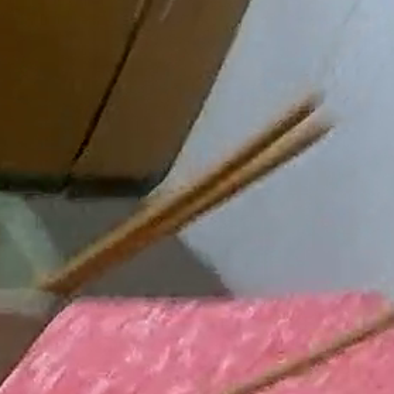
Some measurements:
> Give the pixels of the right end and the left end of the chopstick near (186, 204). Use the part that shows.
(325, 109) and (39, 291)
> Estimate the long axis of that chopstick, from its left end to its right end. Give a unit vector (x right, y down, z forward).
(0.86, -0.50, -0.10)
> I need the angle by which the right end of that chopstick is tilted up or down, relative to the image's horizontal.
Up by 32 deg
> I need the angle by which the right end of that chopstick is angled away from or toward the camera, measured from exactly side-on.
Toward by 7 deg
